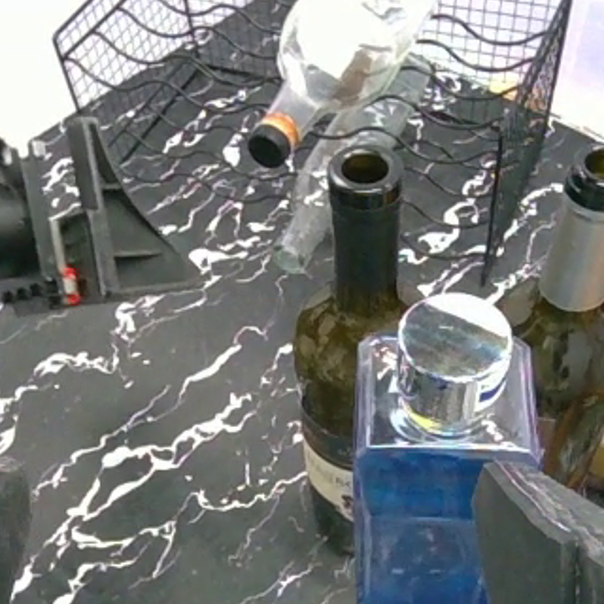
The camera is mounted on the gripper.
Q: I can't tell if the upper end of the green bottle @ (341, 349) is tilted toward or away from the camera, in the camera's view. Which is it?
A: Toward
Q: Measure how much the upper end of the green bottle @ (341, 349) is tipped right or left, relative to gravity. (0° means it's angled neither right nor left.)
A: Right by 8°
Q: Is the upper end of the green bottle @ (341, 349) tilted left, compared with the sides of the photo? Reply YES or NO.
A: NO
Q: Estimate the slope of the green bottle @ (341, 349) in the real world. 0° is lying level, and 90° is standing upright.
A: 79°
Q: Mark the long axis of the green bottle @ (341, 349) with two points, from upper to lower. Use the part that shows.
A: (375, 146) and (309, 547)
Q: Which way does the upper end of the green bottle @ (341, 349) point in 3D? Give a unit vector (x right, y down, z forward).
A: [0.08, -0.74, -0.67]
